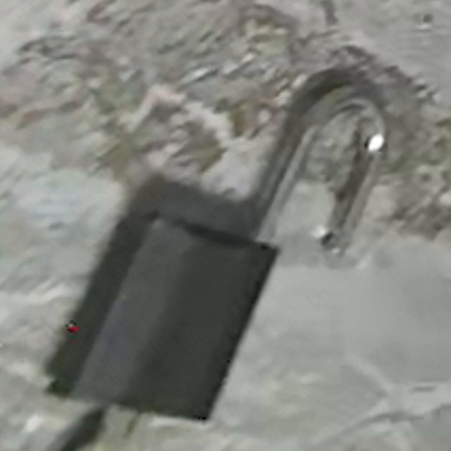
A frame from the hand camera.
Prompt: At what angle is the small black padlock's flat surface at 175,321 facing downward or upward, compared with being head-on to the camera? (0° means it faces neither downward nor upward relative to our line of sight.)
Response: 7 degrees downward.

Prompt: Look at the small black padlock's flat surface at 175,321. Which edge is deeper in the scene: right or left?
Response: The right edge.

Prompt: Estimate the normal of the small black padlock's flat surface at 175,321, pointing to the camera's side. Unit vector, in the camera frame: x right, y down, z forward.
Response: (0.52, 0.08, -0.85)

